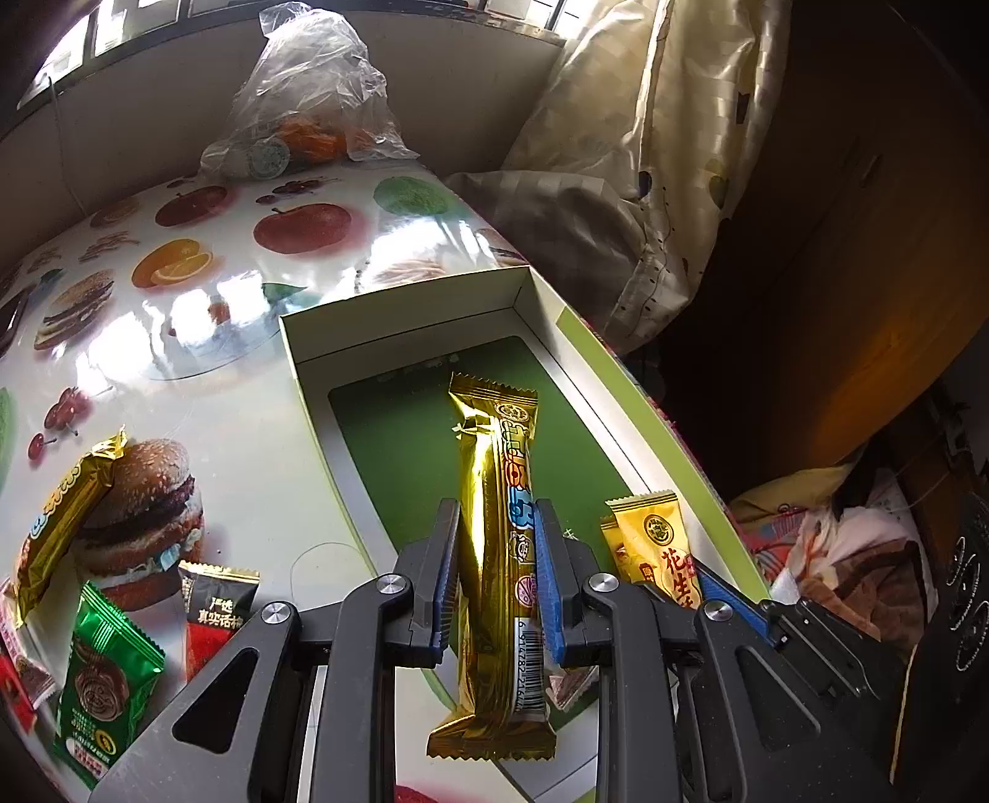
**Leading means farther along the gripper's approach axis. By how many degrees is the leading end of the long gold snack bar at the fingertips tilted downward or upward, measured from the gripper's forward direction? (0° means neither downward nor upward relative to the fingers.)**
38 degrees upward

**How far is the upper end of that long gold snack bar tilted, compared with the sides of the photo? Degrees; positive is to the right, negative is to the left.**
-1

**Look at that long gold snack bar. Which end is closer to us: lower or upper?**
The lower end

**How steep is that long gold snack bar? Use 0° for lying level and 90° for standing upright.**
3 degrees

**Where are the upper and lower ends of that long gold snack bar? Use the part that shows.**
(x=495, y=372) and (x=500, y=762)

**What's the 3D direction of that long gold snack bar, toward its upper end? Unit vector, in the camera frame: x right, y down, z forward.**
x=-0.01, y=-0.78, z=0.62

